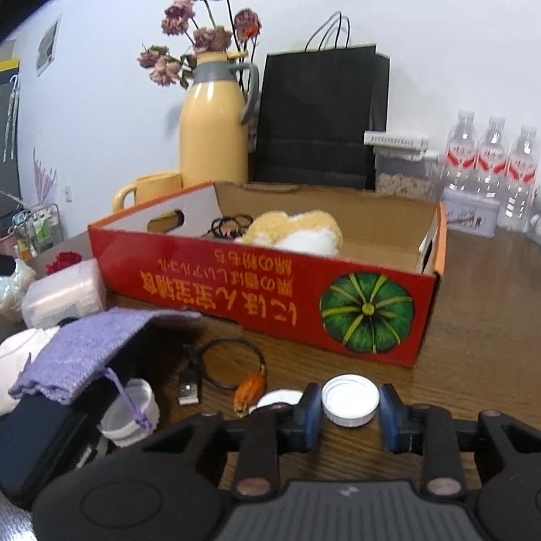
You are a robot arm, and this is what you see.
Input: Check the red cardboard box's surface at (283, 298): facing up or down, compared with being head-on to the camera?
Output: down
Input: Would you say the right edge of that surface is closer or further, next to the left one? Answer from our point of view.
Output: closer
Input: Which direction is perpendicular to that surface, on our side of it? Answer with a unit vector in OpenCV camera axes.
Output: (-0.46, 0.42, -0.78)
